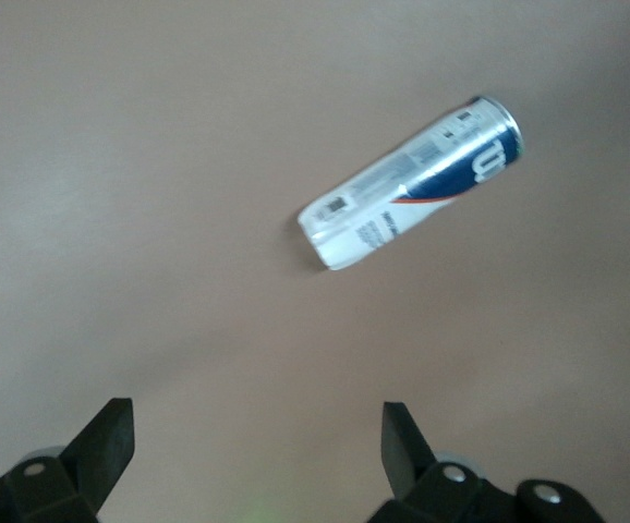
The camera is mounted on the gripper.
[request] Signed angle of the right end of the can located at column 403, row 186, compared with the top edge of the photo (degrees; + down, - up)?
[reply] -33
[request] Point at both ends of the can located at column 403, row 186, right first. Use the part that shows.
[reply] column 512, row 116 and column 311, row 246
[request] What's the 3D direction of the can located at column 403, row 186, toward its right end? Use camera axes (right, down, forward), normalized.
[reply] (0.84, -0.54, -0.05)
